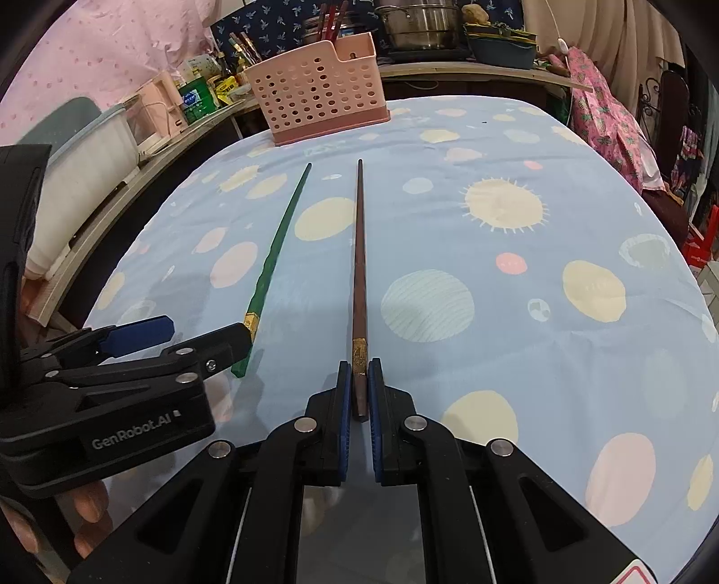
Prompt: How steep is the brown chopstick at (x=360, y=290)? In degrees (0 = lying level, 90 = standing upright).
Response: 1 degree

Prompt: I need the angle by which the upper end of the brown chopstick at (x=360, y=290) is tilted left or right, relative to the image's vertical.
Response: 0 degrees

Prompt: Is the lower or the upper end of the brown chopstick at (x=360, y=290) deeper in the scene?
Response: upper

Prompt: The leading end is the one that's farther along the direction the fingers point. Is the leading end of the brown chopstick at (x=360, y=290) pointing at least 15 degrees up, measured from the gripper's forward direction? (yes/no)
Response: yes

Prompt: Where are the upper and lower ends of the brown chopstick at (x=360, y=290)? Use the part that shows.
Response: (x=359, y=159) and (x=360, y=421)

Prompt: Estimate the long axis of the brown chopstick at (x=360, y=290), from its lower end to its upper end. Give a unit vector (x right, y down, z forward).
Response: (0.00, -0.77, 0.64)

